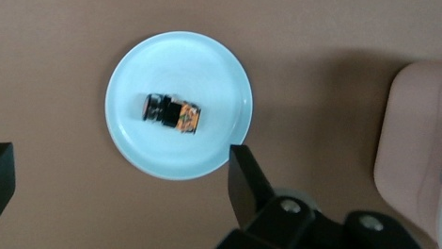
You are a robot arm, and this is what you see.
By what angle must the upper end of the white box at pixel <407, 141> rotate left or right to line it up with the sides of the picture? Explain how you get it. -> Ends: upper <414, 58>; lower <400, 230>
Result: turn it 5 deg left
